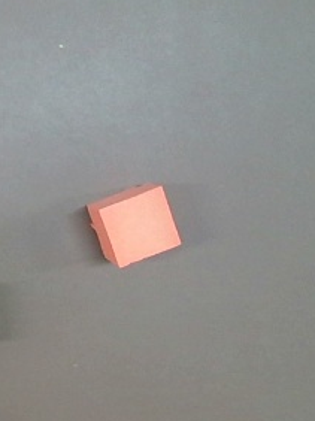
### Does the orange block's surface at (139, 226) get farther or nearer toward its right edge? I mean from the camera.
Farther.

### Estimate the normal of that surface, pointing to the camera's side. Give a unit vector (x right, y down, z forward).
[0.29, 0.08, -0.95]

